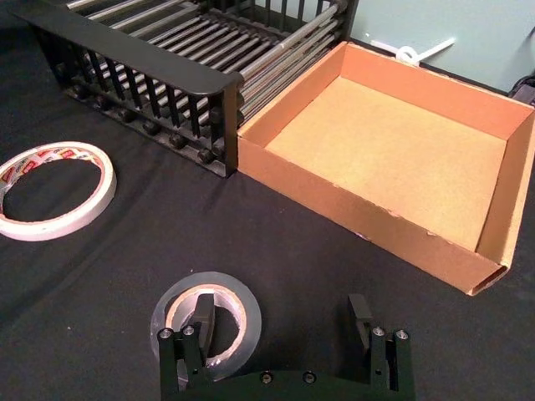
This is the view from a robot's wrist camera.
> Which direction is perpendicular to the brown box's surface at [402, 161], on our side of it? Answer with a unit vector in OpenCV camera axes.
(0.04, -0.63, -0.77)
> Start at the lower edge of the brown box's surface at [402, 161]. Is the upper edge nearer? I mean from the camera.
no
